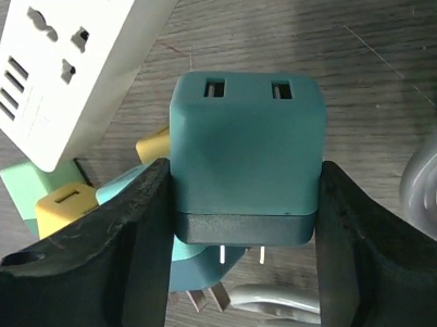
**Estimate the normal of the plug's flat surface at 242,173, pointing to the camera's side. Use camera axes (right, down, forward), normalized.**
x=-0.09, y=0.41, z=-0.91

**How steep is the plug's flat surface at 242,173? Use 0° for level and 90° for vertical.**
29°.

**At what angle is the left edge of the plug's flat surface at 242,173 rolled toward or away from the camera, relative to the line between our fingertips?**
2° away from the camera.

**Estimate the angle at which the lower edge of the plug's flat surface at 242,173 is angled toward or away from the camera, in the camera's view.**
26° away from the camera.

